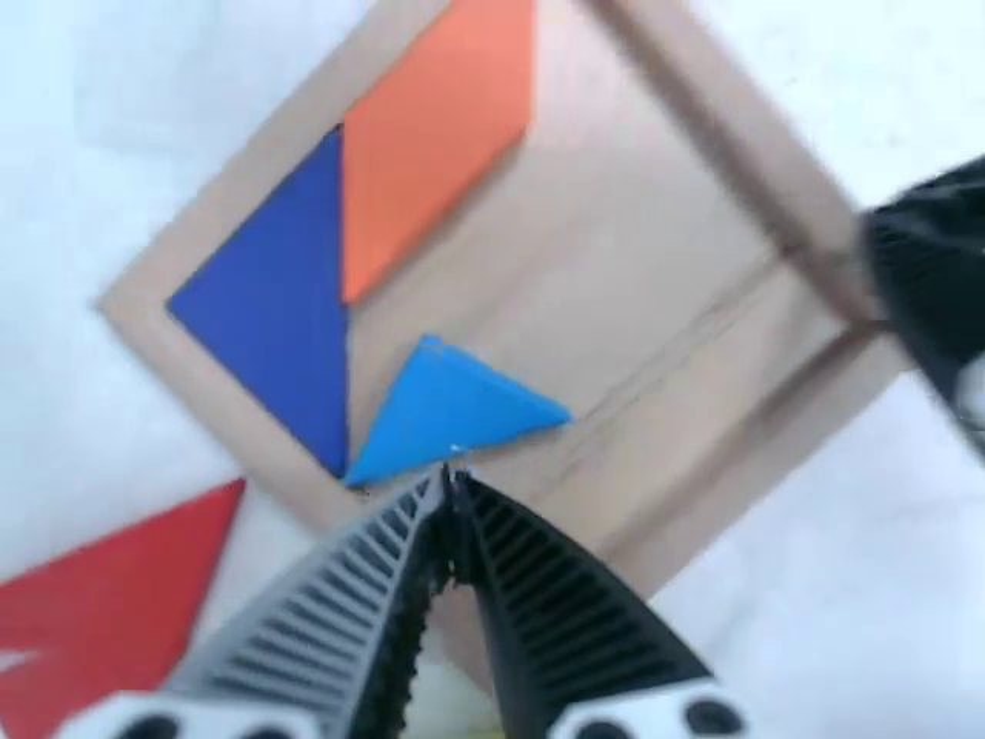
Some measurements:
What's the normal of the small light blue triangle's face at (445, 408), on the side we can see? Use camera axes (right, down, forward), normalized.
[-0.03, 0.15, -0.99]
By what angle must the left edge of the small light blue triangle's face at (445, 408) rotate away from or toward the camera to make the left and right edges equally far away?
Turn it toward the camera by 5°.
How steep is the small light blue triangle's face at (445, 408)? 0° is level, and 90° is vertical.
1°.
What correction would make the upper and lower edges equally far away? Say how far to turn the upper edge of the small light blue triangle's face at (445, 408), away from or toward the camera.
Turn it away from the camera by 12°.
